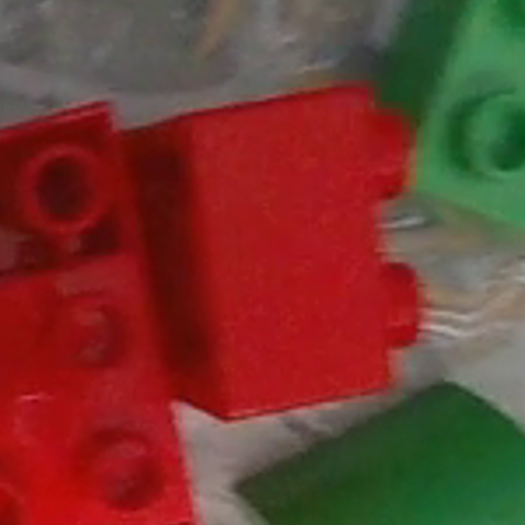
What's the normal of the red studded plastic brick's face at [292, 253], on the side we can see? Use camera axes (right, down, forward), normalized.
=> x=0.29, y=0.06, z=-0.96
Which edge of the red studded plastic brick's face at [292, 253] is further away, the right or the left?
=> The right edge
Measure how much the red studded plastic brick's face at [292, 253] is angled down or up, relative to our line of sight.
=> Down by 3 degrees
